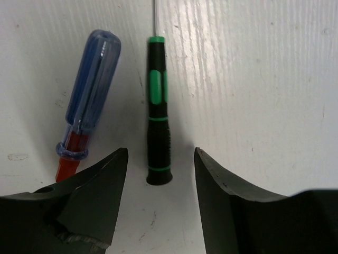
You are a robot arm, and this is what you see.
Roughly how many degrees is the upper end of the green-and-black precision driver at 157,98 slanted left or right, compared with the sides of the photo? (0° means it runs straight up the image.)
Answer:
1° left.
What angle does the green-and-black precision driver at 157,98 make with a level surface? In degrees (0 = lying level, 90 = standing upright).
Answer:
4°.
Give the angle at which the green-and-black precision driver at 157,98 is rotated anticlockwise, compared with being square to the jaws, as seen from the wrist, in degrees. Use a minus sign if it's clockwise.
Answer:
1
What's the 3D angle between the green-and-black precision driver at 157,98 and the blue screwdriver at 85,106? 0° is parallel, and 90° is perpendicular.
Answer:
22°.
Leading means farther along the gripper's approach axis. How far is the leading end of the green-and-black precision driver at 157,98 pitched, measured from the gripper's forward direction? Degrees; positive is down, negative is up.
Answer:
-55
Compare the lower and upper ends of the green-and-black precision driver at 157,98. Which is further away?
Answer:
Lower.
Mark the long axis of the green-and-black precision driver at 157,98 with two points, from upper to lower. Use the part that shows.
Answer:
156,0 and 158,184
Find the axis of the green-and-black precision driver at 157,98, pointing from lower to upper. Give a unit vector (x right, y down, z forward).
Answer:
x=0.00, y=-0.97, z=-0.26
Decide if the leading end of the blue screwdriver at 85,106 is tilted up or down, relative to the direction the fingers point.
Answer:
Up.
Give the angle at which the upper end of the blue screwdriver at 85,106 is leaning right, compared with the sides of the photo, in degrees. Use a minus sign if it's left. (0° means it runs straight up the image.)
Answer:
17
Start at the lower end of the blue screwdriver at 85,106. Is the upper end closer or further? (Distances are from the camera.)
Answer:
Closer.
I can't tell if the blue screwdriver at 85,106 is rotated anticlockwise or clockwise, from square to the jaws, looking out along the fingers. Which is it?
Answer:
Clockwise.
